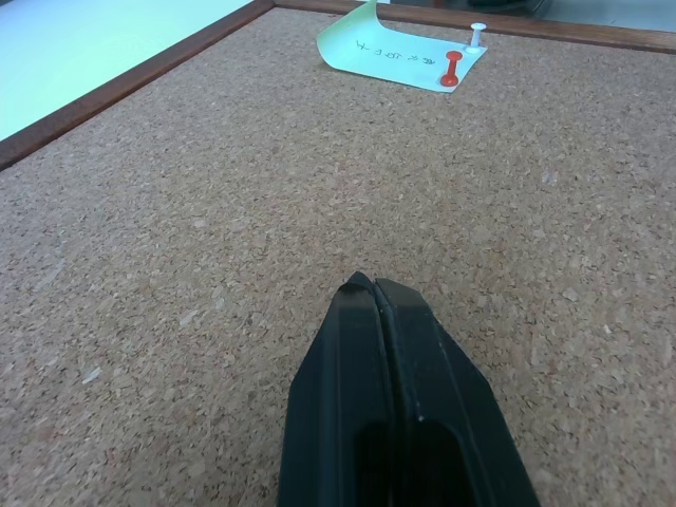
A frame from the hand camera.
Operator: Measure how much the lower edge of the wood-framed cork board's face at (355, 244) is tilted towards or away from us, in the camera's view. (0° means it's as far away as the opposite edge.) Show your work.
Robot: Normal (right, down, forward): (-0.08, -0.66, -0.75)
Result: Towards us by 42 degrees
